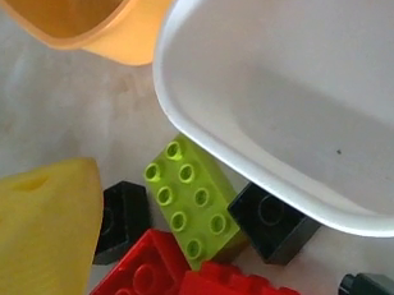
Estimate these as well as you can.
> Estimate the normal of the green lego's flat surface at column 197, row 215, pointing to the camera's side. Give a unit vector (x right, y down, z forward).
[-0.55, -0.25, -0.80]
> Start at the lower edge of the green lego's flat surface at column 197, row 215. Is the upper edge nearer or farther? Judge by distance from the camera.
farther
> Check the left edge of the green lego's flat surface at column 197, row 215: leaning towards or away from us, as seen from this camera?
away from us
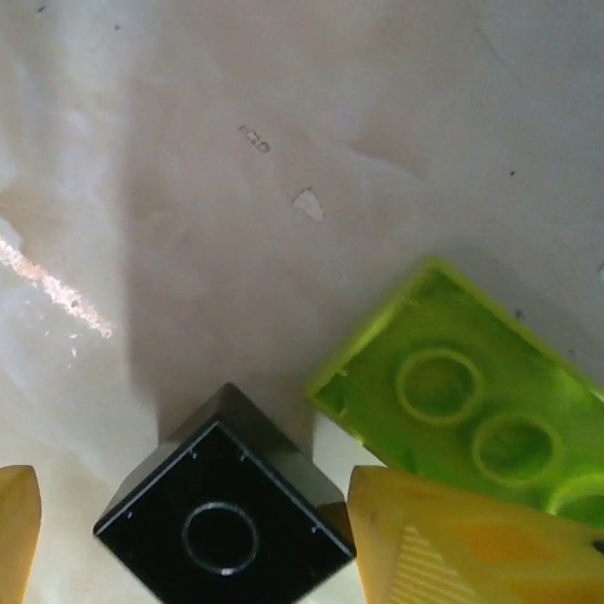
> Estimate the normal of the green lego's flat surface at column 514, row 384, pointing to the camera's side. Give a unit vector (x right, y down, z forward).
[-0.01, 0.13, -0.99]
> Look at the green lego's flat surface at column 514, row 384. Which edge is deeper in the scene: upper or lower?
the lower edge
